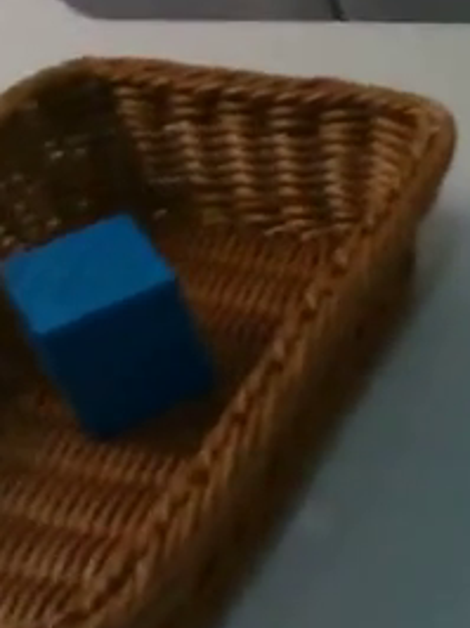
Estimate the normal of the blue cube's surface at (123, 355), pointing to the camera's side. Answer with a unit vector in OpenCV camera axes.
[0.37, 0.51, -0.78]

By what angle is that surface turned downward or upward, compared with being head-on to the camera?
34° down

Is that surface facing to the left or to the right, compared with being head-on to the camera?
right

